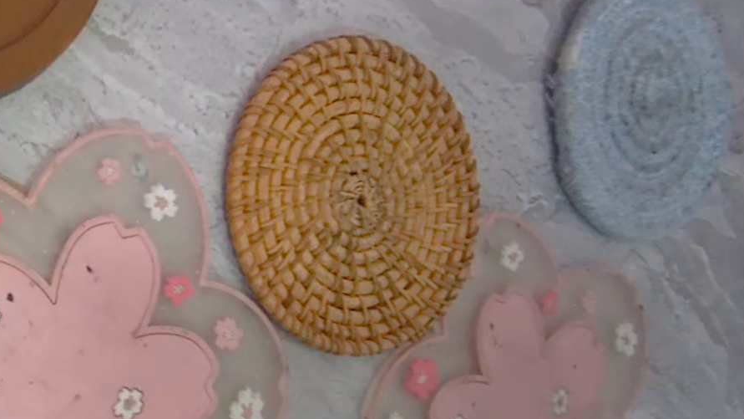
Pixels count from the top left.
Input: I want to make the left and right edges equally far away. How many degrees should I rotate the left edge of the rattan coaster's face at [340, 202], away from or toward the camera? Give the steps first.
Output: Normal (right, down, forward): x=0.74, y=-0.06, z=-0.67
Result: Turn it 45 degrees away from the camera
